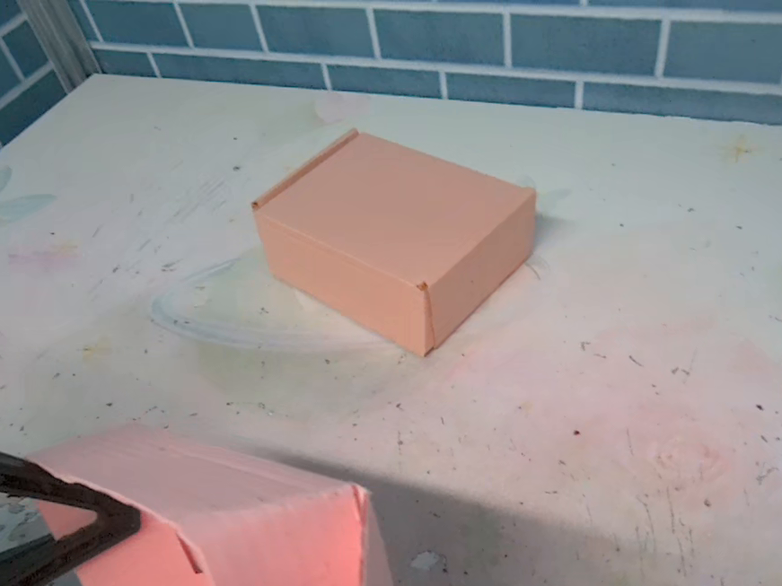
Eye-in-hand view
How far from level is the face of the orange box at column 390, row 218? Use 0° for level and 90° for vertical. 1 degree.
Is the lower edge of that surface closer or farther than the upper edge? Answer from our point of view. Closer.
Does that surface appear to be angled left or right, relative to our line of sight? Left.
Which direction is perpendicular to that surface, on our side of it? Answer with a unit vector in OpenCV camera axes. x=-0.17, y=-0.79, z=-0.58
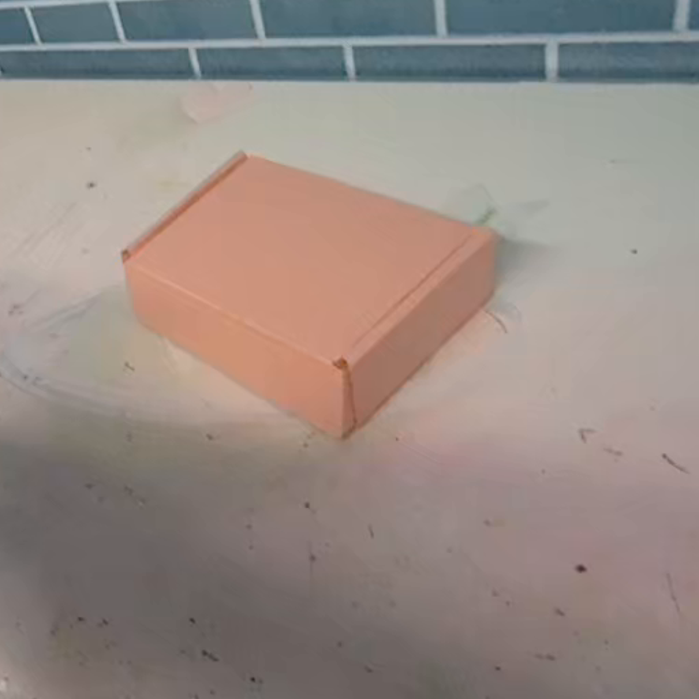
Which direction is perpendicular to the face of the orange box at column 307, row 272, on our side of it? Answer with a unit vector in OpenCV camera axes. x=-0.11, y=-0.70, z=-0.70
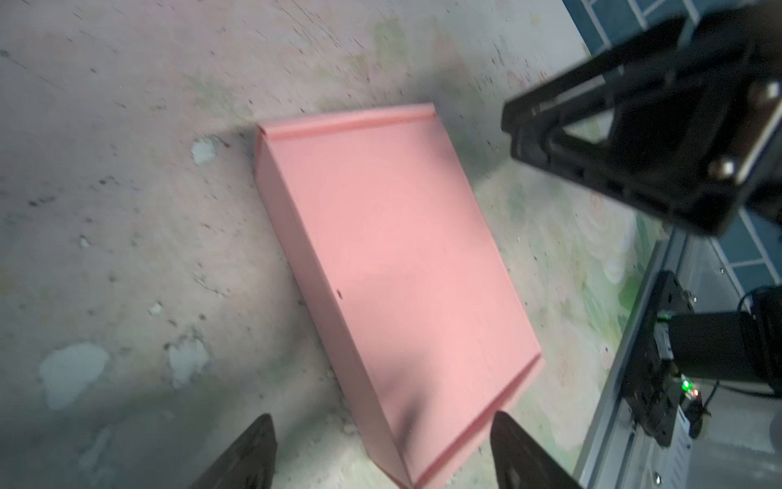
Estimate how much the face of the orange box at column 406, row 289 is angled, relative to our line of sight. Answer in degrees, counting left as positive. -32
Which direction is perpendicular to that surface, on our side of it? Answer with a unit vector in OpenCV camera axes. x=0.48, y=-0.29, z=-0.83
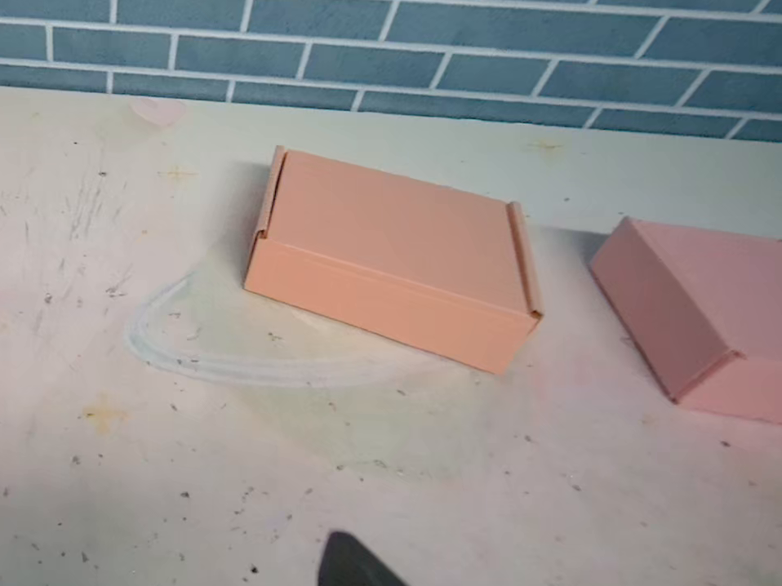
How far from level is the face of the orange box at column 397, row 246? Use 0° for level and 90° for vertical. 1 degree.
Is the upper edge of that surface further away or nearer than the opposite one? Further away.
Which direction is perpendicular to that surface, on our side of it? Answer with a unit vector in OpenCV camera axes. x=0.37, y=-0.68, z=-0.64
